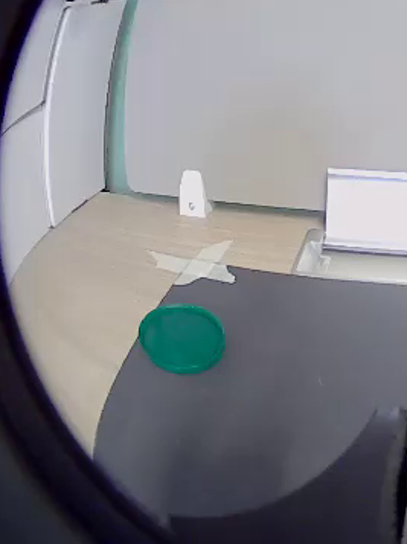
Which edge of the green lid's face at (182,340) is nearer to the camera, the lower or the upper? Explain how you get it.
Normal (right, down, forward): x=-0.14, y=-0.85, z=-0.51
Result: the lower edge
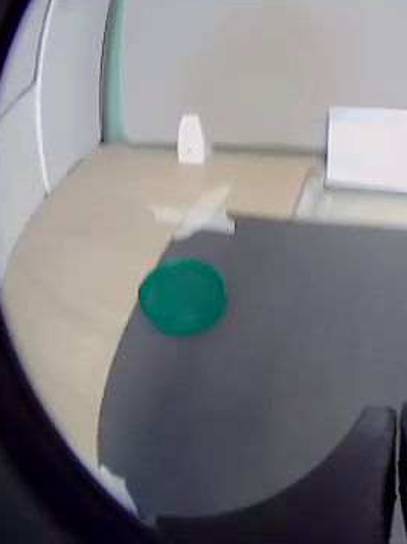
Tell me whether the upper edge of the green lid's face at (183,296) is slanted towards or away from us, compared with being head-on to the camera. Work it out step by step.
Normal (right, down, forward): x=-0.20, y=-0.74, z=-0.64
Result: away from us
